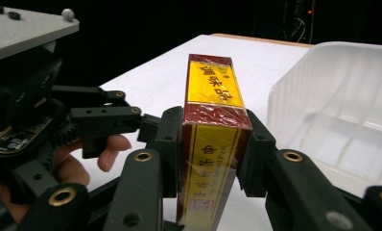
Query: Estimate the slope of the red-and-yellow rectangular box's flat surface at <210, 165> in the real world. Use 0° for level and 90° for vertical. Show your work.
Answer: Normal (right, down, forward): x=0.08, y=0.55, z=-0.83
Up: x=-0.17, y=-0.78, z=-0.60
Result: 87 deg
